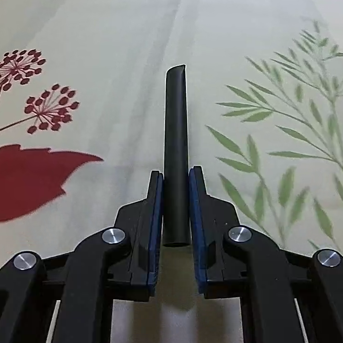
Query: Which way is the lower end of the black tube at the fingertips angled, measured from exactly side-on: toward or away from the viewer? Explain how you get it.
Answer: Ends: lower [175, 246]; upper [176, 65]
Axis, upper to lower (right, down, forward): (-0.01, 0.86, -0.51)
Result: toward
